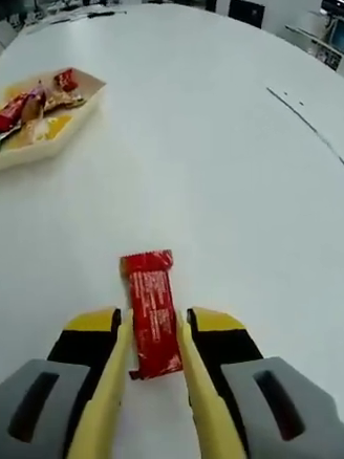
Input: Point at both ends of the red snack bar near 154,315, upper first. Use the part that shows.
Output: 146,252 and 163,376
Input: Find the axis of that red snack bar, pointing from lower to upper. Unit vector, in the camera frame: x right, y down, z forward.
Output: (-0.16, -0.87, 0.47)
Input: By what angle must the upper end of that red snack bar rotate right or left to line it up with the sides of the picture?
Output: Turn it right by 8°
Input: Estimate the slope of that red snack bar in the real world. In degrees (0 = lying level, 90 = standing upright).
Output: 3°
